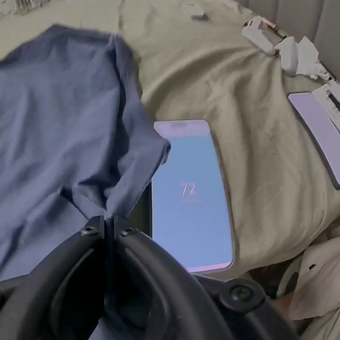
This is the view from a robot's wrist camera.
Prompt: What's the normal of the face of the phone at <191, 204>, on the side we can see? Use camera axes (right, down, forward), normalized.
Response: x=0.09, y=-0.44, z=-0.89

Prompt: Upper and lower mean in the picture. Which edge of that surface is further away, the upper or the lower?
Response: Upper

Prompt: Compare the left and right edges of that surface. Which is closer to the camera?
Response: Left

